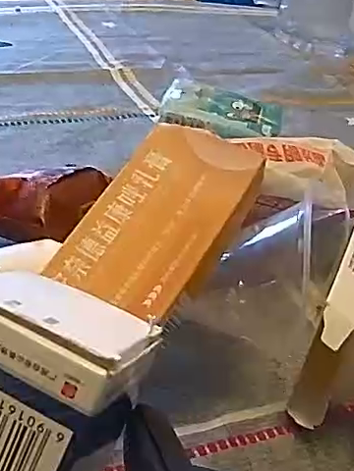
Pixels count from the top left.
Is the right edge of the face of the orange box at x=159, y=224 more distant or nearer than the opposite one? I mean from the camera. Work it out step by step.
Normal (right, down, forward): [-0.31, -0.50, -0.80]
Result: Nearer.

